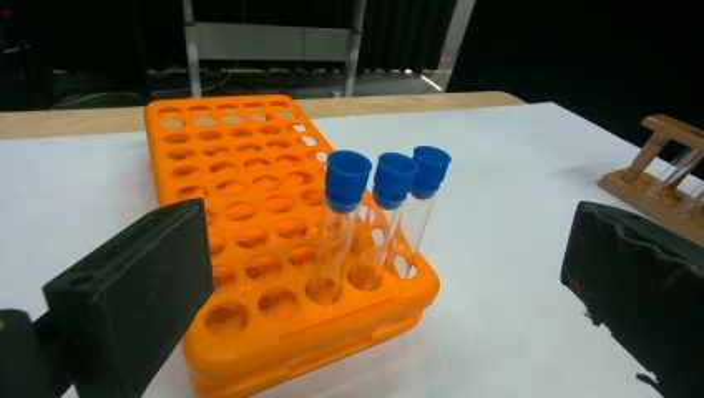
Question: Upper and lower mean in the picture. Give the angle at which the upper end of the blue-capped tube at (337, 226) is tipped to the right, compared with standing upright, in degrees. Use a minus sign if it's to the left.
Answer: 1

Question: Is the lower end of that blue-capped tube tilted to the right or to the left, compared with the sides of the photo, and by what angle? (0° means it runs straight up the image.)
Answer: Left by 12°

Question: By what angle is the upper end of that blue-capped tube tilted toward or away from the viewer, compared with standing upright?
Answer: Toward by 1°

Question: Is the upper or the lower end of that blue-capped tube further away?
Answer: Lower

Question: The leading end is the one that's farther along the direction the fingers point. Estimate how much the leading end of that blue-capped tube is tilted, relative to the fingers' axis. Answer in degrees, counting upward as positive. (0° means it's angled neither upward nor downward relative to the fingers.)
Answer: -69

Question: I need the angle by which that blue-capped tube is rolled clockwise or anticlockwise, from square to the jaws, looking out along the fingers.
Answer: Clockwise by 11°

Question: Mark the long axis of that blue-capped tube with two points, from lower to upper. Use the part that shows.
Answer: (321, 303) and (352, 151)

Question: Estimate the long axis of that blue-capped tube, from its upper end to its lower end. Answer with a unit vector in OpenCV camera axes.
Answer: x=-0.17, y=0.77, z=0.61

